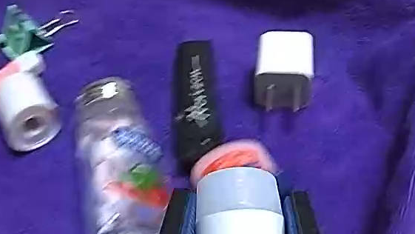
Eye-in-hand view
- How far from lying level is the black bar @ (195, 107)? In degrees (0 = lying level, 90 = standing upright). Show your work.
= Ends: upper (196, 40); lower (194, 174)
Axis, lower to upper (right, down, forward): [0.00, -0.79, 0.61]
Up: [-0.12, -0.61, -0.78]
Result: 1 degree
